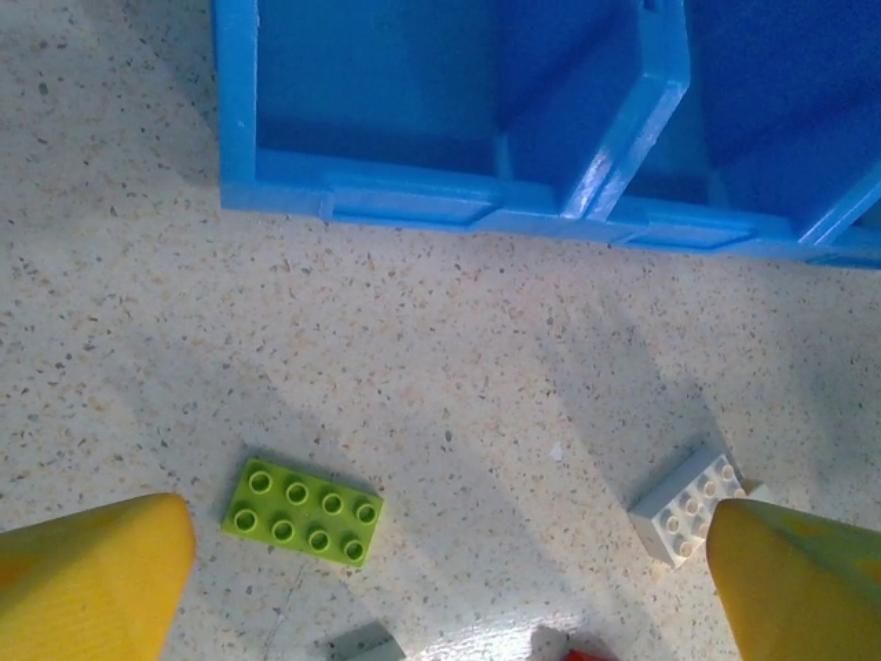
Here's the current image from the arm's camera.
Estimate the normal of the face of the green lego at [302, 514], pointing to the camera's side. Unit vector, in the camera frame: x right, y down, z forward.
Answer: [0.34, -0.17, -0.92]
